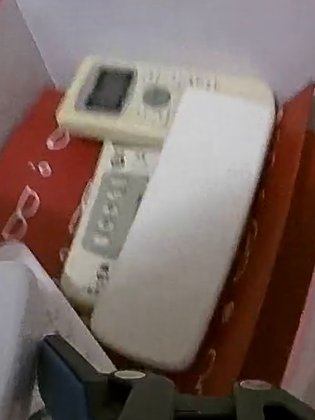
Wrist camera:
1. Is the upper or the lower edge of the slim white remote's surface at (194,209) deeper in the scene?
Upper
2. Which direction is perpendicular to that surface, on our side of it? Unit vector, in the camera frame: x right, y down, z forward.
[-0.16, -0.40, -0.90]
